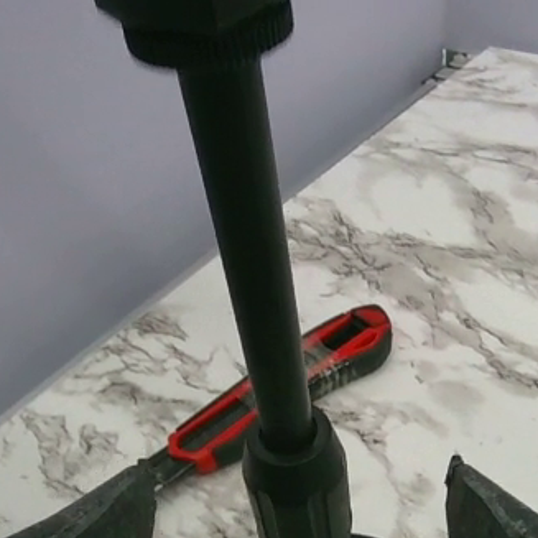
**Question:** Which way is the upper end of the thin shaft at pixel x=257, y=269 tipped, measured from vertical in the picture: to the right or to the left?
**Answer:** Left

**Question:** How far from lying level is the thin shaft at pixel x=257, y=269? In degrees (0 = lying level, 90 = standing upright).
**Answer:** 90 deg

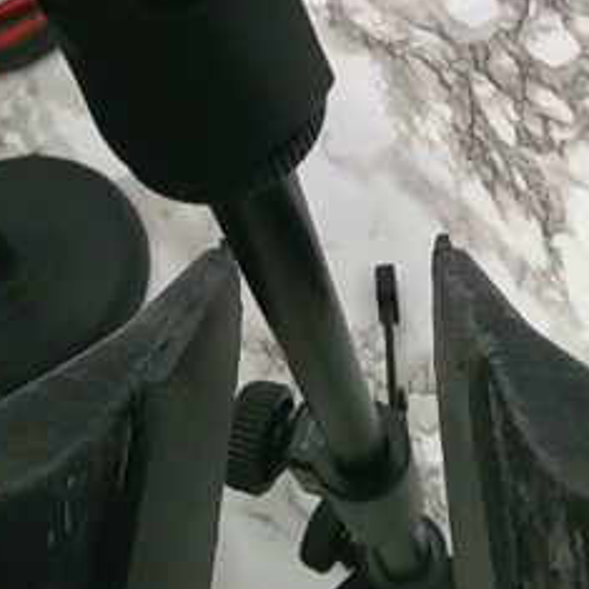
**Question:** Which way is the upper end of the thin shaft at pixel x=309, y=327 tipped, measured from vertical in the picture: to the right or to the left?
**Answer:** Left

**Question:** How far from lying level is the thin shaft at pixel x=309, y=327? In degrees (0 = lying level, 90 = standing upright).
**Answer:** 89 deg

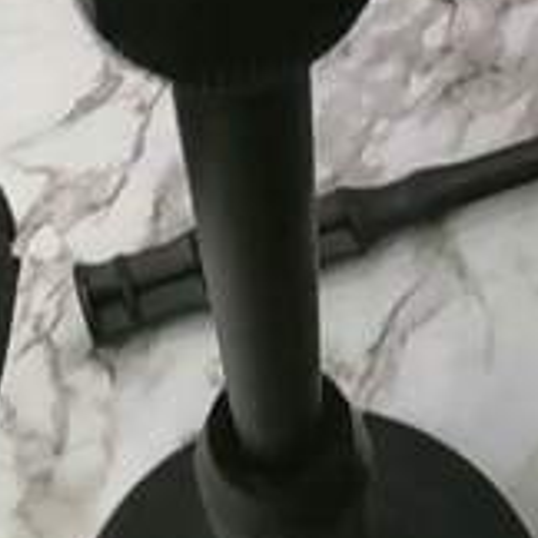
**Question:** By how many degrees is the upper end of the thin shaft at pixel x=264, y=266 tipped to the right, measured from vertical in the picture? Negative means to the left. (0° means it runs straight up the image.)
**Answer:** -5

